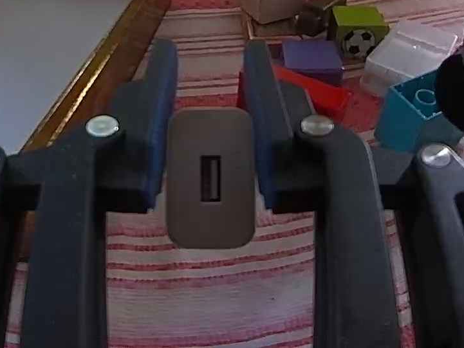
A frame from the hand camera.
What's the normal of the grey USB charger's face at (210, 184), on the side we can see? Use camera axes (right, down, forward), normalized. [0.03, -0.04, -1.00]
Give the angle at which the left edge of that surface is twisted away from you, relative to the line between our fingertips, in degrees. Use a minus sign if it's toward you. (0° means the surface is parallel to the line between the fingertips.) 2
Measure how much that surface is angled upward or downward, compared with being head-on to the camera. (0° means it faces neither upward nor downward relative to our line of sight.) Upward by 1 degree
